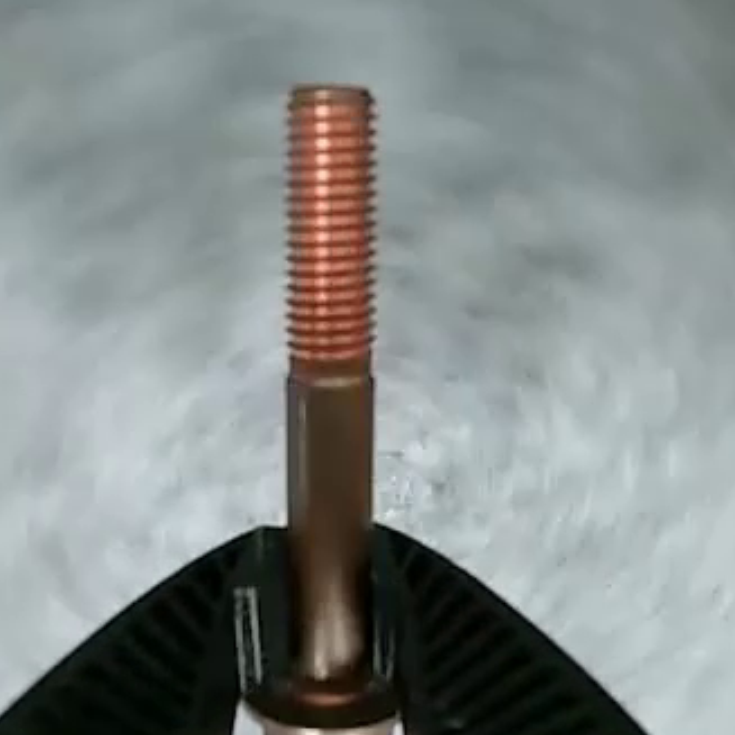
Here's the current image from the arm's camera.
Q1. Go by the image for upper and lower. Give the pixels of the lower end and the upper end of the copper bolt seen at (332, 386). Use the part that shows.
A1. (330, 684) and (333, 86)

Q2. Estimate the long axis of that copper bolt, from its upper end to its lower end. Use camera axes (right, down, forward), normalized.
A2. [-0.01, 0.98, 0.19]

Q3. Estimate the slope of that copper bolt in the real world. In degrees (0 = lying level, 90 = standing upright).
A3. 15 degrees

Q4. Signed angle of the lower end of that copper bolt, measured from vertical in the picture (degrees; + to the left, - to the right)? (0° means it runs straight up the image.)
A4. 0

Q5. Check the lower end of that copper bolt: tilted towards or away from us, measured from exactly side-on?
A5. away

